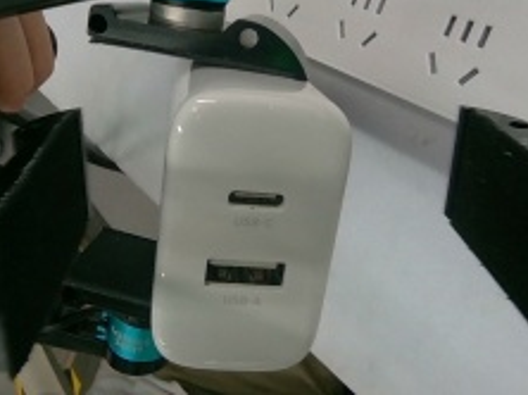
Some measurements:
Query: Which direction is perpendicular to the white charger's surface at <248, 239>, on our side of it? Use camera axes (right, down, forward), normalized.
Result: [0.08, 0.39, -0.92]
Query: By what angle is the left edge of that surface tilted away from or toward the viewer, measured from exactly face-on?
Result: toward by 3°
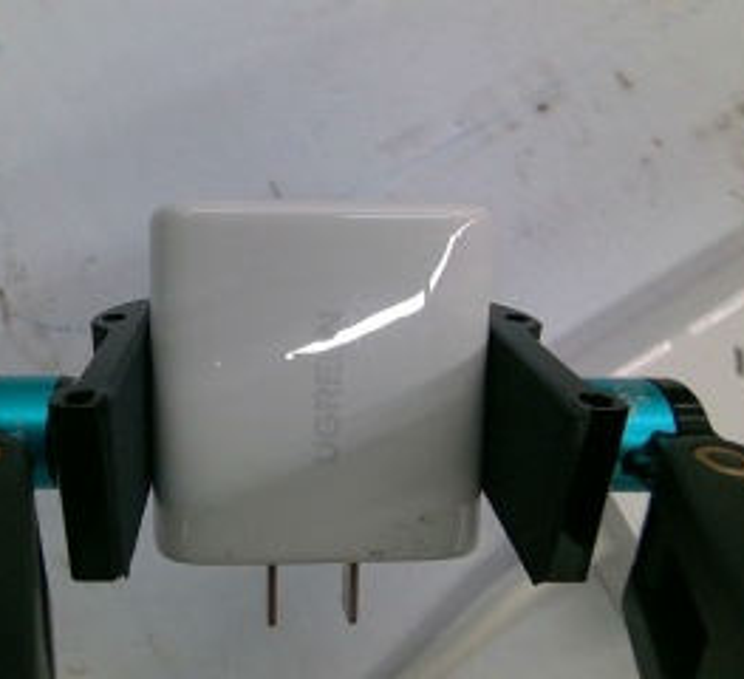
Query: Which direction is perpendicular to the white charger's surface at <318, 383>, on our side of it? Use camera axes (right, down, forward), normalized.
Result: [0.22, 0.08, -0.97]
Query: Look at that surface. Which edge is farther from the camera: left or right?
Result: right
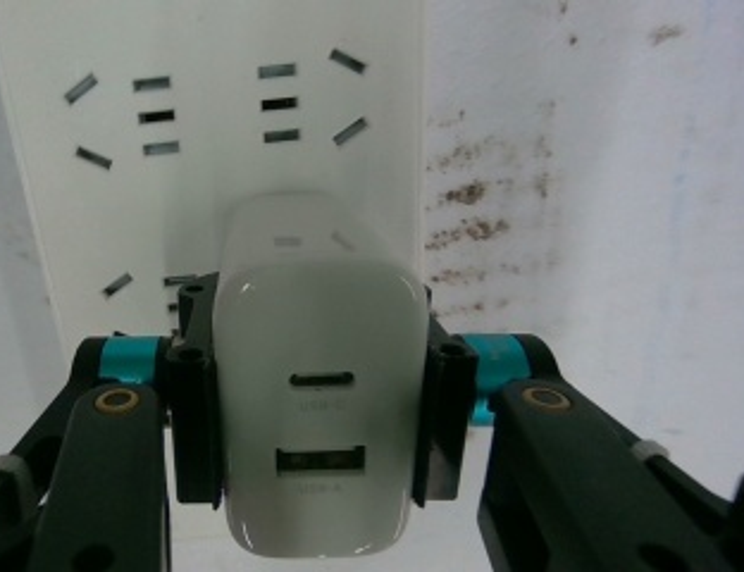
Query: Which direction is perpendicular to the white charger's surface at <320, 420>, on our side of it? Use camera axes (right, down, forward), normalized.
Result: [0.23, 0.35, -0.91]
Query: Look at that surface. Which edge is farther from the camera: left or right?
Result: right
